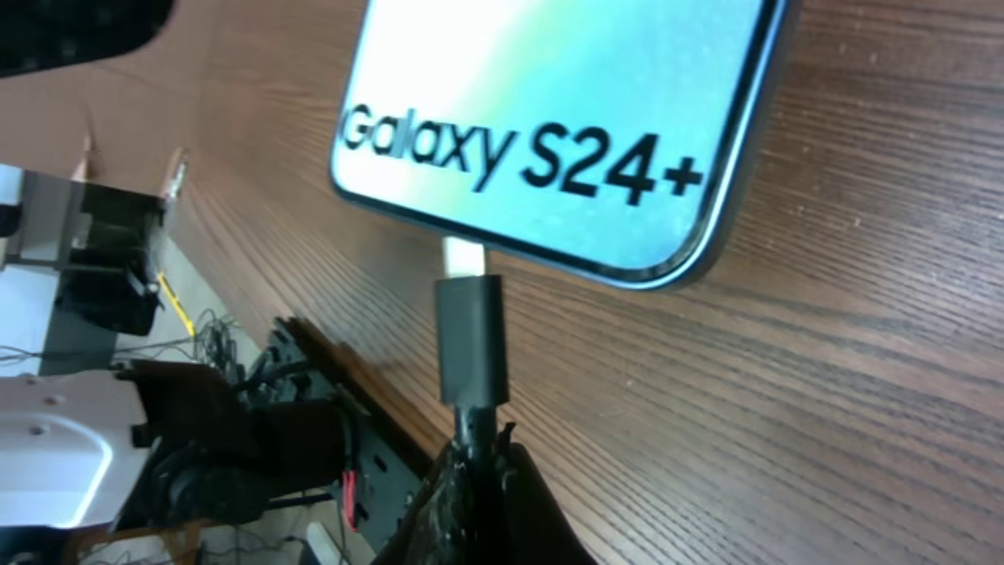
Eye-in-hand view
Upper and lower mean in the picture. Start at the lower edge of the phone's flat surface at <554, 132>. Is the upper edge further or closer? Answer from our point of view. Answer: further
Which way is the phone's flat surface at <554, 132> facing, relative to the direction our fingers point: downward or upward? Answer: upward
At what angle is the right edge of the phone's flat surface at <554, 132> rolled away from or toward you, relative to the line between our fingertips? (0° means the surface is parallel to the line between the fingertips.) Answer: 35° toward me
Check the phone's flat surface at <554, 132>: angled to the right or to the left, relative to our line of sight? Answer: to the left
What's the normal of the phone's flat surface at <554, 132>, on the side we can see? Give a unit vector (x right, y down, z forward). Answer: x=-0.57, y=-0.10, z=-0.82
